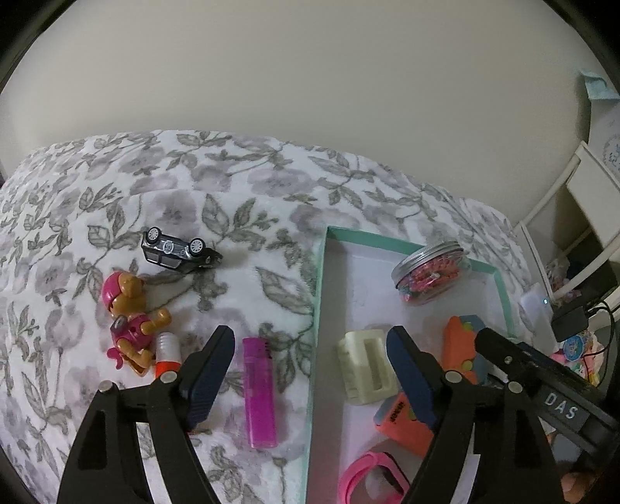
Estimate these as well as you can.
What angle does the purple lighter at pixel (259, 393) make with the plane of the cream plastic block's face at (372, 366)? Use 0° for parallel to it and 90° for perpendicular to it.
2°
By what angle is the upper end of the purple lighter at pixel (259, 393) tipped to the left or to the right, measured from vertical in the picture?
To the left by 2°
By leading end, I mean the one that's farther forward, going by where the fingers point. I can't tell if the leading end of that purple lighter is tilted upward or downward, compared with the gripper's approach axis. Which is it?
Upward
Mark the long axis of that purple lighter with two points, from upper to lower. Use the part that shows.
(257, 337) and (262, 449)
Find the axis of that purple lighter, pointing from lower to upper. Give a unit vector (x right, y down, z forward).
(-0.08, -0.83, 0.56)
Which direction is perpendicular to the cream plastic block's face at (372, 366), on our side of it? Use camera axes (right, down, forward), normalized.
(0.48, -0.55, -0.69)
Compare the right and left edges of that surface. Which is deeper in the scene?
The right edge
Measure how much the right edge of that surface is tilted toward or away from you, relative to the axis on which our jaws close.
Away from me by 27°
